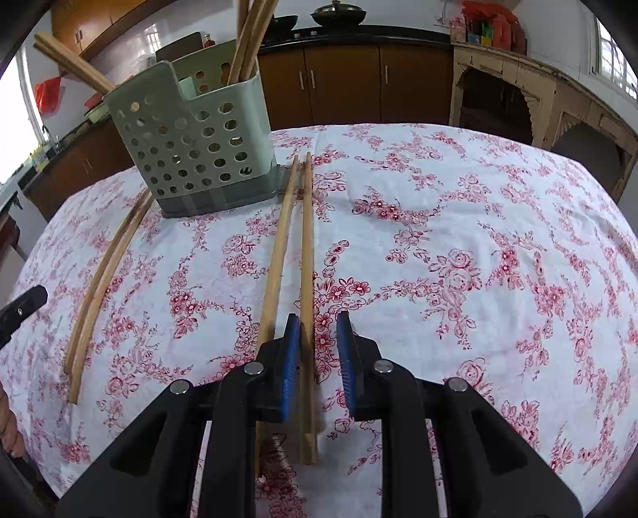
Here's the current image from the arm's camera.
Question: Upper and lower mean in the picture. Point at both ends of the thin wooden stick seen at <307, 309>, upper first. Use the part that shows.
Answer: <309, 152> and <308, 464>

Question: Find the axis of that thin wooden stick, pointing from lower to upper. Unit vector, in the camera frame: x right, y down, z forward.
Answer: [-0.02, -0.78, 0.63]

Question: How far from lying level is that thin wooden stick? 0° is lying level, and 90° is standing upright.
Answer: 0 degrees

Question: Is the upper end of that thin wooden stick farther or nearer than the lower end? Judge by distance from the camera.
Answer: farther

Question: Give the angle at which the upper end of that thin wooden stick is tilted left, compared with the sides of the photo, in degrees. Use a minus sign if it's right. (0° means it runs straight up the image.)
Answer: 0

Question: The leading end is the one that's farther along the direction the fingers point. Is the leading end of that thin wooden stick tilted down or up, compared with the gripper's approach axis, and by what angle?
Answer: up by 36 degrees

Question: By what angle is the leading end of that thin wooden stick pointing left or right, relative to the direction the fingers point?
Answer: left by 2 degrees

